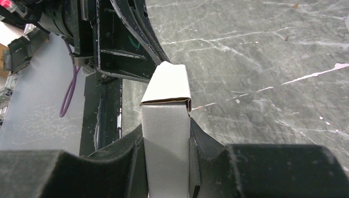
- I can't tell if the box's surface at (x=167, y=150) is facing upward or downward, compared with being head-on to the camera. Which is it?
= Downward
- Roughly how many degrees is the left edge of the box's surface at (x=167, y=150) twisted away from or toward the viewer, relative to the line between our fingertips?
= 1° away from the viewer
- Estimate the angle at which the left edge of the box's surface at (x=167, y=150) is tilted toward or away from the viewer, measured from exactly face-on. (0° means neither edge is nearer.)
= 5° away from the viewer
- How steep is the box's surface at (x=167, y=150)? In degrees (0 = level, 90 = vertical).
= 46°
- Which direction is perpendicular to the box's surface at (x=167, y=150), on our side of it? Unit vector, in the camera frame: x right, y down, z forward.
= (-0.05, 0.32, -0.95)
